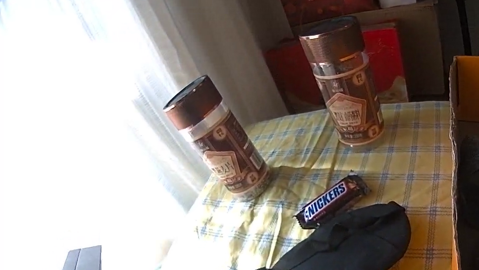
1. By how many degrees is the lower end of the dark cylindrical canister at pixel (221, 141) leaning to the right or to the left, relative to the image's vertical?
37° right
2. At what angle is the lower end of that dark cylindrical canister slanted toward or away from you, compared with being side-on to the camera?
21° away
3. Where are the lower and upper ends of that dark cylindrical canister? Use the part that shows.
(261, 192) and (182, 89)
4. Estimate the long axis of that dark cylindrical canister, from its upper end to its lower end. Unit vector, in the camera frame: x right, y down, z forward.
[0.55, 0.75, 0.35]
